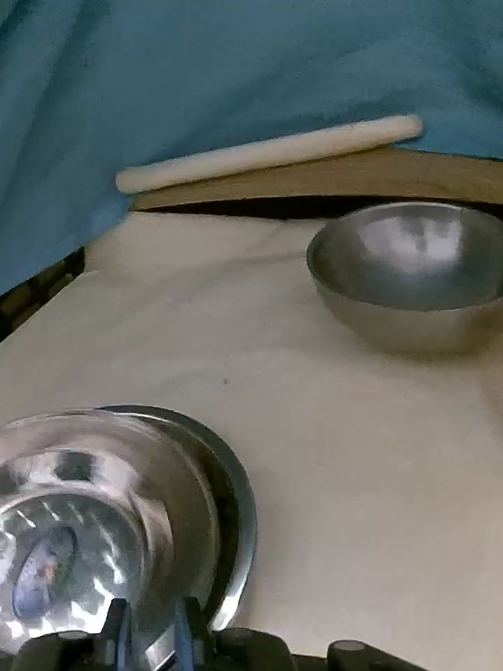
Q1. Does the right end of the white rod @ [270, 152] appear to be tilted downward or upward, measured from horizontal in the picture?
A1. Up

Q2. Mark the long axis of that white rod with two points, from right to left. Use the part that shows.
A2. [424, 131] and [118, 190]

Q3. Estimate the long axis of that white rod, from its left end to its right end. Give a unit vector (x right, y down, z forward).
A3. (0.97, -0.15, -0.20)

